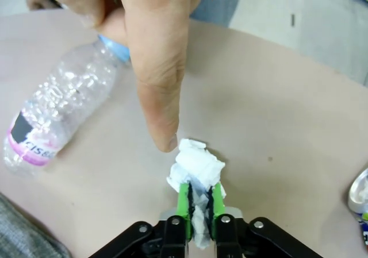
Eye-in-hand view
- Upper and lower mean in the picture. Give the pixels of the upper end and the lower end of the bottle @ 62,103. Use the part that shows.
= 122,43 and 12,171
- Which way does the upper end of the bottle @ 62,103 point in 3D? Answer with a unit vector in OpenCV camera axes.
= (0.72, -0.69, 0.06)
